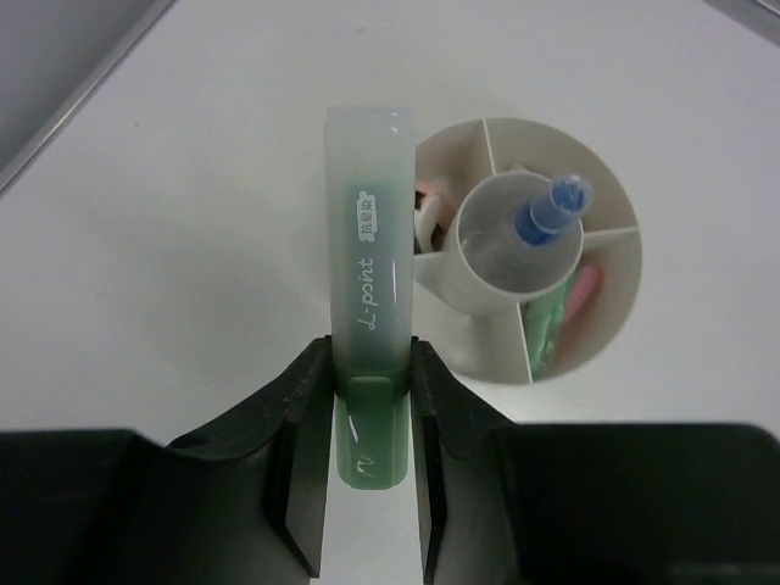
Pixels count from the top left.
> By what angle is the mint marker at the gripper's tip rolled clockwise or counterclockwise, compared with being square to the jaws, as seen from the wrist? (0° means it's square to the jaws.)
Clockwise by 1°
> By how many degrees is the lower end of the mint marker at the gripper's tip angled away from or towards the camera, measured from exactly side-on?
Away from the camera by 19°
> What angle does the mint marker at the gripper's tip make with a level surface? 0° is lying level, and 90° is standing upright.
26°
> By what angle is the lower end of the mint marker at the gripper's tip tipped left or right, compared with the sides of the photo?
0°
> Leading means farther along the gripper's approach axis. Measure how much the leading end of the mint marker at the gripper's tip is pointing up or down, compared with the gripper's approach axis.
Up by 56°
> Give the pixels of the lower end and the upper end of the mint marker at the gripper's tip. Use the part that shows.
(372, 489) and (373, 107)
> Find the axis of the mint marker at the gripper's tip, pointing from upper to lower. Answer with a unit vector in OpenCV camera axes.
[-0.01, 0.96, 0.27]
